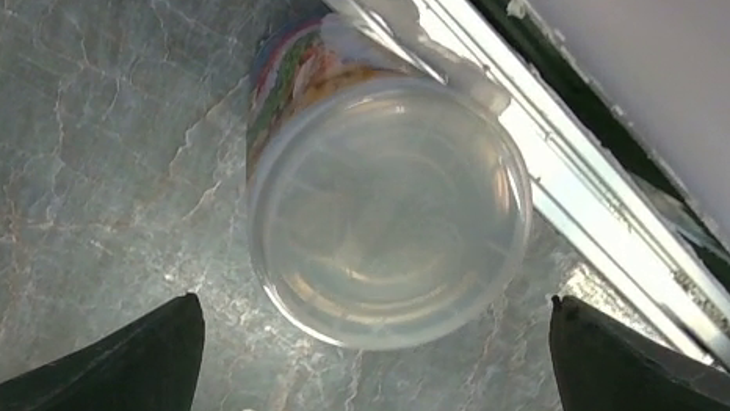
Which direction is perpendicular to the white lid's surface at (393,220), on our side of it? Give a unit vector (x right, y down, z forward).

x=0.13, y=0.40, z=-0.91

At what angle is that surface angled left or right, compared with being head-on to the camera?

11° right

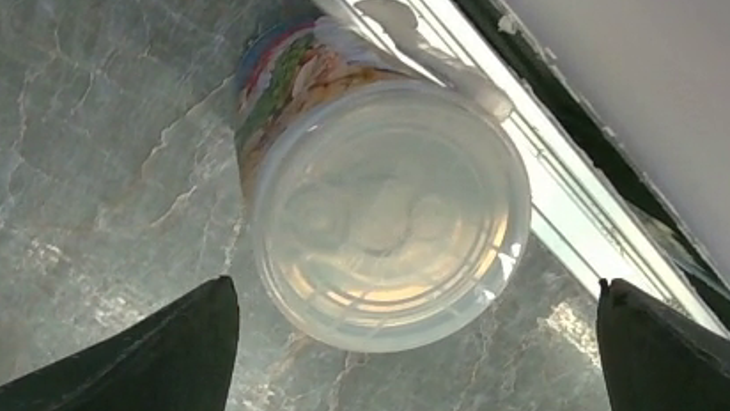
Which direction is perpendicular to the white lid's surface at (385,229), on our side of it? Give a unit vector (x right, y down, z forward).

x=0.17, y=0.38, z=-0.91

